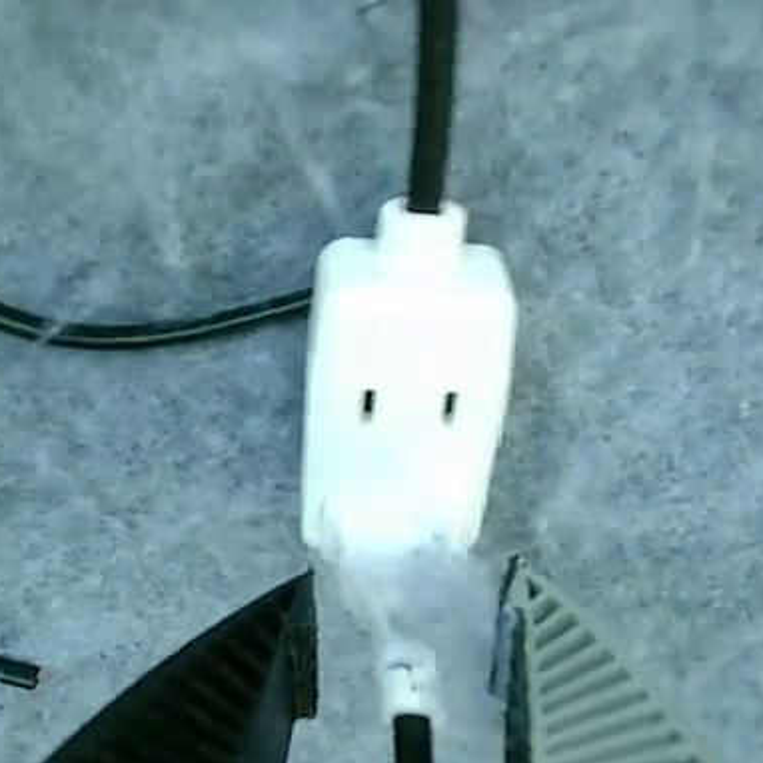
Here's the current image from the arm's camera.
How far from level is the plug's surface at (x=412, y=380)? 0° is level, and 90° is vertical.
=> 5°
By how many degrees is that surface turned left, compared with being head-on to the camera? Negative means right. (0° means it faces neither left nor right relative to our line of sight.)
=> -4
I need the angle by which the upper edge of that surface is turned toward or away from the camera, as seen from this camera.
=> toward by 21°
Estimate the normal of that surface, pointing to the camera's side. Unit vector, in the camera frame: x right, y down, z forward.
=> [0.03, 0.36, -0.93]
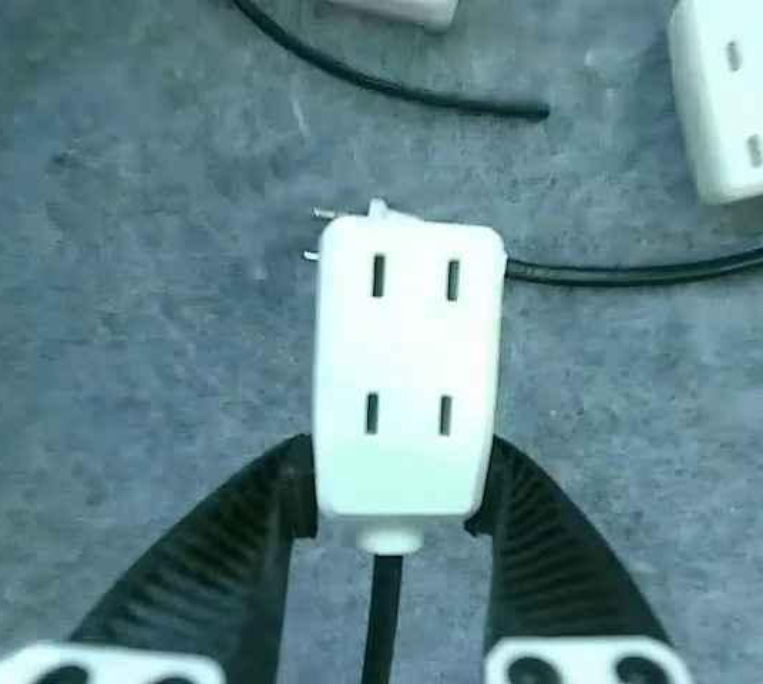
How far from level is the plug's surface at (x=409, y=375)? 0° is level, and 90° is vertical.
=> 19°
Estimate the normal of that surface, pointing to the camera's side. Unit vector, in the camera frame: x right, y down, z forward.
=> [0.09, 0.07, -0.99]
